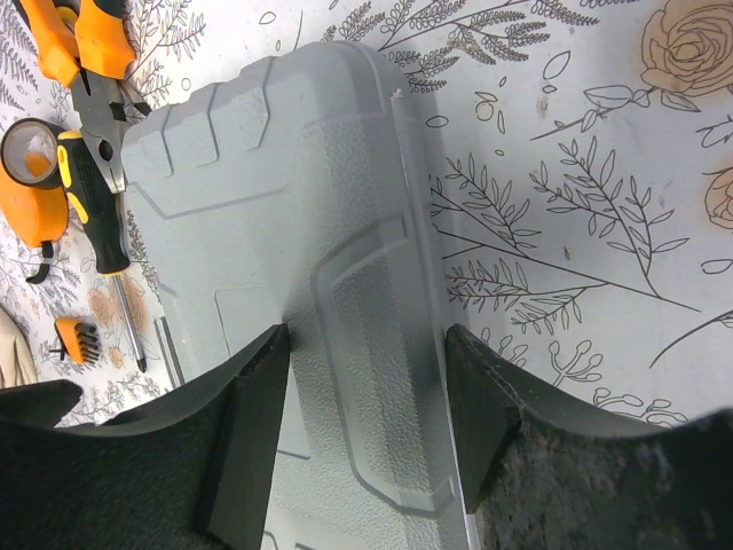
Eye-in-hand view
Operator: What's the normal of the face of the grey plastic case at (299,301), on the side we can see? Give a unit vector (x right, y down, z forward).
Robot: x=-0.54, y=0.25, z=-0.80
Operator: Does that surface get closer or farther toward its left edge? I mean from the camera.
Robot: farther
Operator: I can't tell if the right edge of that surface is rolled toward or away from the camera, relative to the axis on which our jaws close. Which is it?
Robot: toward
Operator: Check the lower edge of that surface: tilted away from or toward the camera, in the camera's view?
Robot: away
